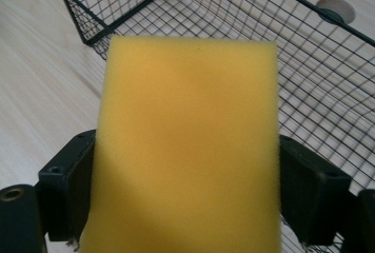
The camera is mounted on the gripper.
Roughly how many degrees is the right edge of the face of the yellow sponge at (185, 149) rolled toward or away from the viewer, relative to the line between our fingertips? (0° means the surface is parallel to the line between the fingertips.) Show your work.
Normal (right, down, forward): x=0.09, y=-0.17, z=-0.98
Line between the fingertips: x=0.99, y=0.01, z=0.14
Result: Toward the viewer by 3 deg
